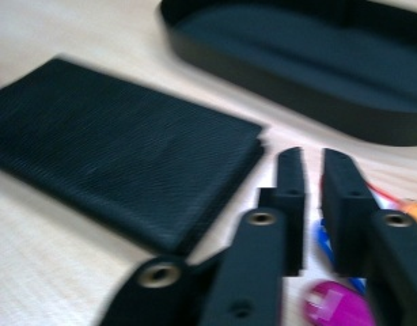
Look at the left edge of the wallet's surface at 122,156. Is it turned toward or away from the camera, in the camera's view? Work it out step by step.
Normal (right, down, forward): (-0.19, -0.63, -0.76)
Result: away

